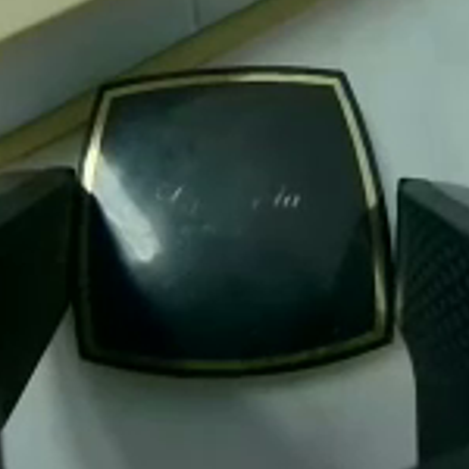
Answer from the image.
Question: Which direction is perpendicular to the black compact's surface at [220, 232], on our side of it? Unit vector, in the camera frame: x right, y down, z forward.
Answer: x=-0.02, y=-0.15, z=-0.99

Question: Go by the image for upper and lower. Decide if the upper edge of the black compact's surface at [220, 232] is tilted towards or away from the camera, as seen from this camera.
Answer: Away from the camera

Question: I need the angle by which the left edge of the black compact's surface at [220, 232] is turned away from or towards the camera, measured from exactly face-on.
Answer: 3° away from the camera

